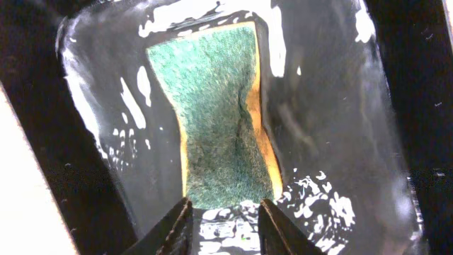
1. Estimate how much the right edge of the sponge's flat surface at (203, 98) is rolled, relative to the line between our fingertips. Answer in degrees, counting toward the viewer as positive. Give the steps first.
Normal (right, down, forward): x=-0.07, y=0.15, z=-0.99
Line between the fingertips: x=1.00, y=0.01, z=0.00
Result: 4
